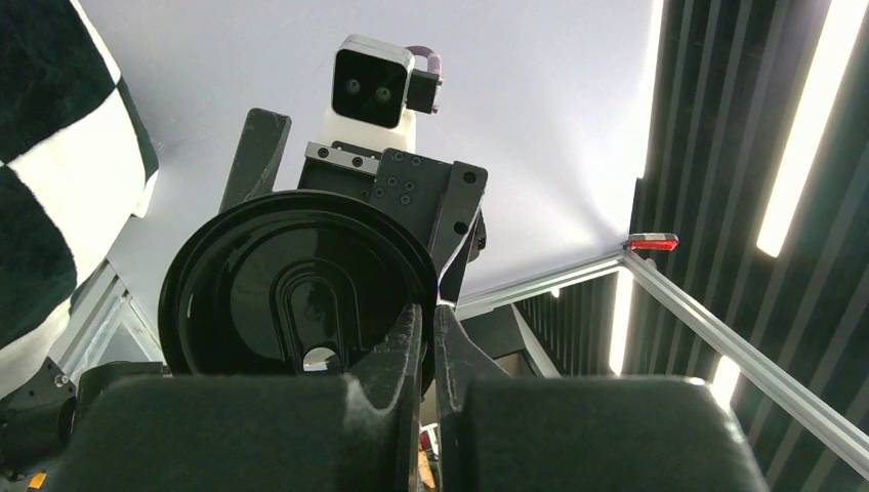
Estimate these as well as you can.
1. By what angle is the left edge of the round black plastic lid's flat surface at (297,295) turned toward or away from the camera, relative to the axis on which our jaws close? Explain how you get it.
Normal (right, down, forward): x=0.08, y=0.21, z=-0.97
Line between the fingertips: x=1.00, y=0.00, z=0.00
Result: 5° toward.
